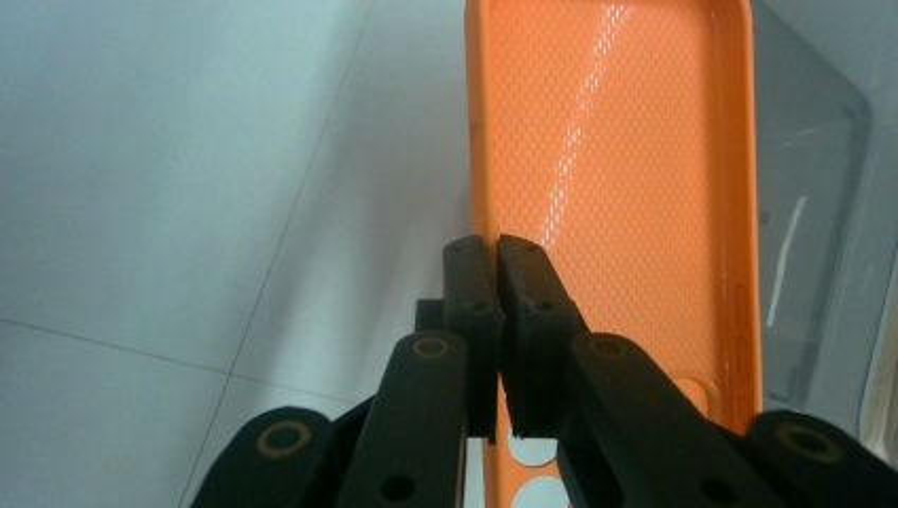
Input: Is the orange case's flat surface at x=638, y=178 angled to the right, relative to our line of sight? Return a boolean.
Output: True
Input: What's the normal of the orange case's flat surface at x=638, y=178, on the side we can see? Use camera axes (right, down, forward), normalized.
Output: [0.22, 0.04, -0.98]
